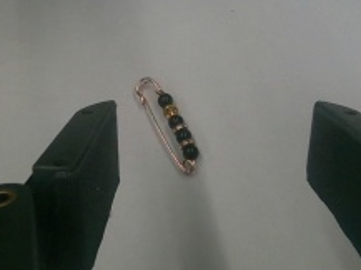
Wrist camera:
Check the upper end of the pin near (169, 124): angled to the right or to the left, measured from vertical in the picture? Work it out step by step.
Ends: upper (143, 78); lower (195, 171)
Result: left
